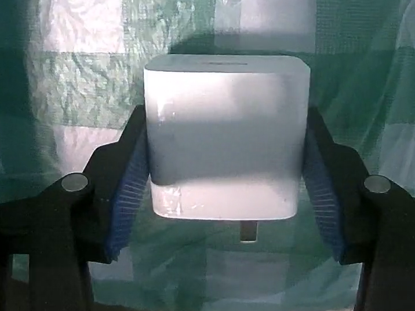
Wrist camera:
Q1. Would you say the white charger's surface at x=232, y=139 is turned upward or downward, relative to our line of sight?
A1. Down

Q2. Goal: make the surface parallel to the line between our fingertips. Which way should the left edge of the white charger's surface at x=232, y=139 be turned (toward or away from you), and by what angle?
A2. Turn it 1 degree toward me

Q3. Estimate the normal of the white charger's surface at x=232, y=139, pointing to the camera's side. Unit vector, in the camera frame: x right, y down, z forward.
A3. [-0.06, 0.40, -0.91]

